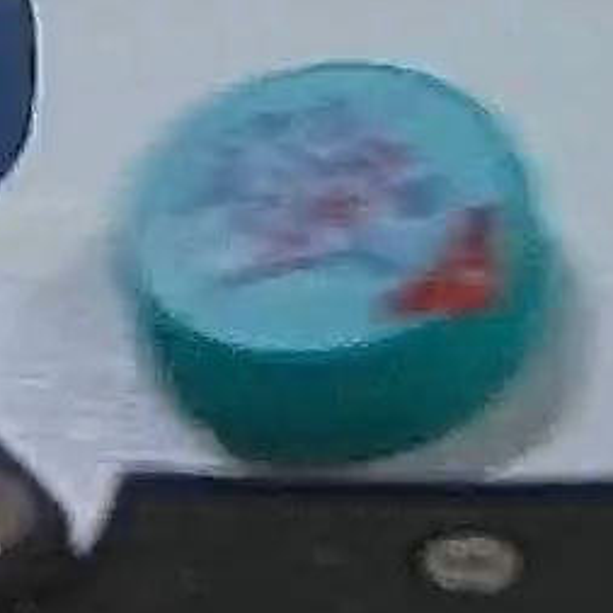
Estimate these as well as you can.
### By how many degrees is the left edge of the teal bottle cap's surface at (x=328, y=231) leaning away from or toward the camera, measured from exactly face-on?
away by 13°

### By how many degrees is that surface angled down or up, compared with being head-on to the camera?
up by 40°

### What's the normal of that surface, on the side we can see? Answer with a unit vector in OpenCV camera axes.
(-0.19, -0.60, -0.78)

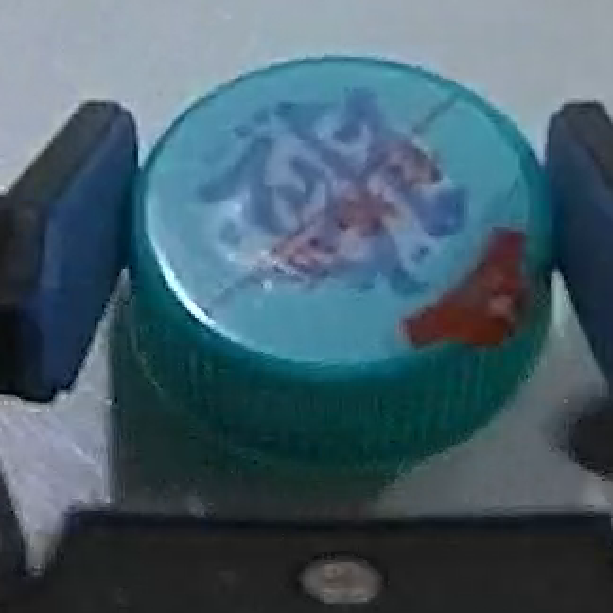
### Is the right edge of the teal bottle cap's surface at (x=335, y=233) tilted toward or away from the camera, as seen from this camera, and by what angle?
away by 1°

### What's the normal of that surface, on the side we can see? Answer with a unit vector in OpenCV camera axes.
(0.00, -0.48, -0.88)

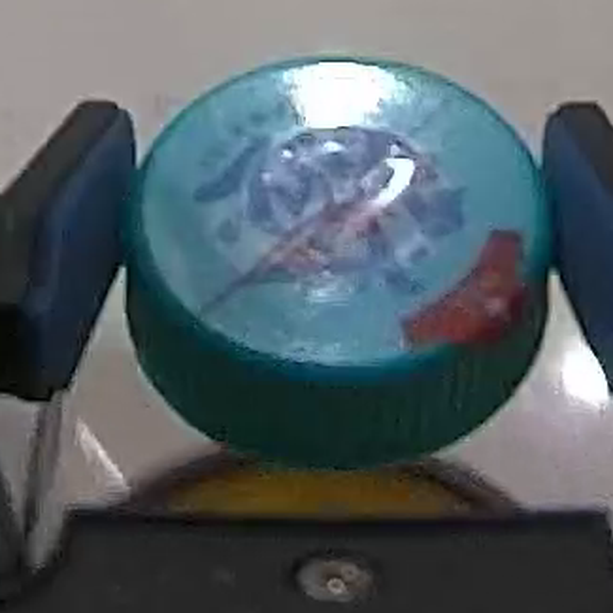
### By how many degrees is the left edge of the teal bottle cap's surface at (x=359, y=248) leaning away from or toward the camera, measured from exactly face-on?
0°

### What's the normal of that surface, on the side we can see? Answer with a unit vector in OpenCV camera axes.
(-0.03, -0.57, -0.82)

